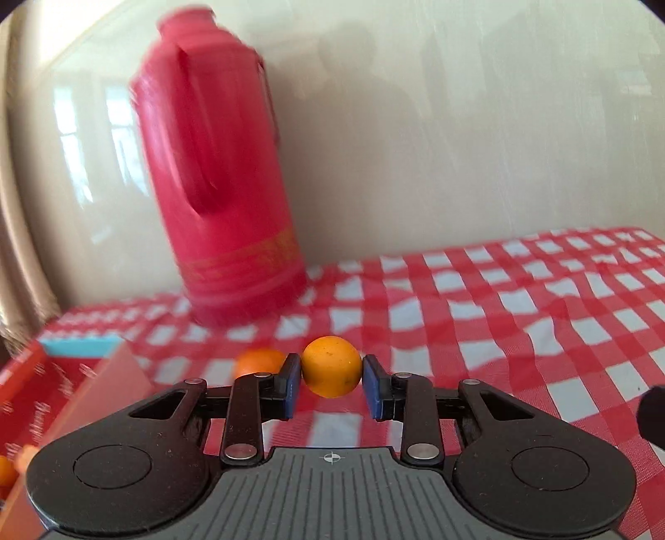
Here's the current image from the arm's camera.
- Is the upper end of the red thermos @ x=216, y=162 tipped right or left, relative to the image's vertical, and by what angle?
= 12 degrees left.
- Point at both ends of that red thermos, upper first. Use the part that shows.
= x=192, y=6 and x=259, y=319
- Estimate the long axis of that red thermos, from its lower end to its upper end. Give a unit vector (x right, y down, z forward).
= [-0.15, -0.89, -0.42]
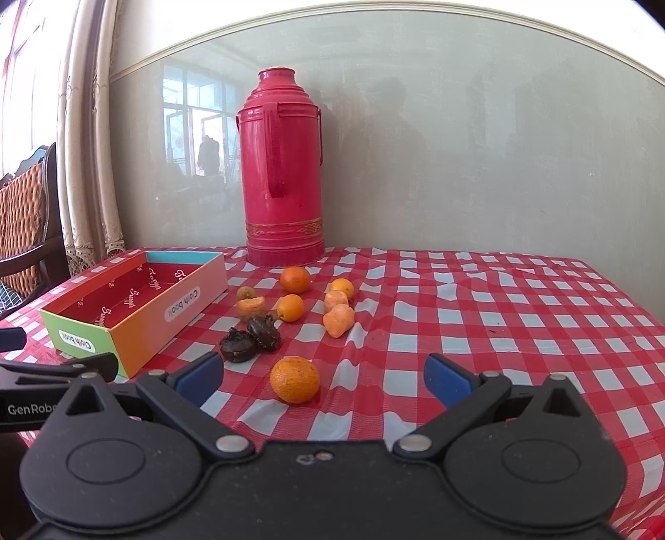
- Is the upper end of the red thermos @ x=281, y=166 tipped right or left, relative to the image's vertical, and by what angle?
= 4 degrees left.
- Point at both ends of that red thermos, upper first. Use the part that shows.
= x=277, y=67 and x=289, y=266
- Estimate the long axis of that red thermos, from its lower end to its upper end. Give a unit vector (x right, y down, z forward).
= [-0.03, -0.93, -0.36]
